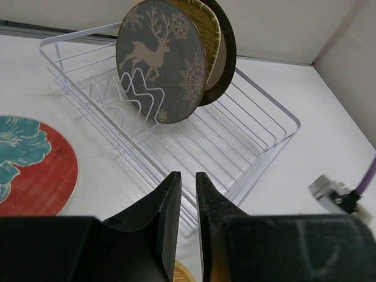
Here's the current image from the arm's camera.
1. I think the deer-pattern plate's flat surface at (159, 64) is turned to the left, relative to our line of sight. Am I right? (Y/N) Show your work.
Normal (right, down, forward): (-0.59, 0.35, -0.73)
Result: Y
